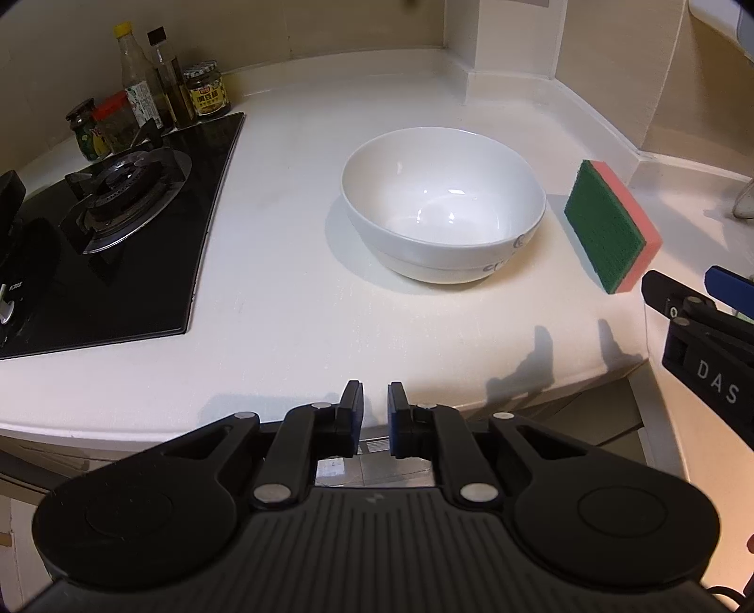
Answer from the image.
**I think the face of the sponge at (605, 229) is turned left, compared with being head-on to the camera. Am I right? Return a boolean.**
True

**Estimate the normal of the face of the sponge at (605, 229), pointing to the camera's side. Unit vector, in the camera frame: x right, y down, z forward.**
[-0.99, 0.10, -0.03]

